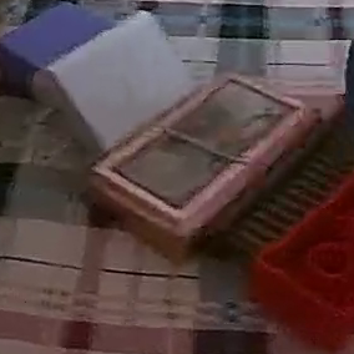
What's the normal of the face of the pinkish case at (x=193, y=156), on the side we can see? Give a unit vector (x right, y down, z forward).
[-0.02, -0.69, -0.72]

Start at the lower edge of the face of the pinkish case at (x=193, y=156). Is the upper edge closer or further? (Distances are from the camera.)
Further

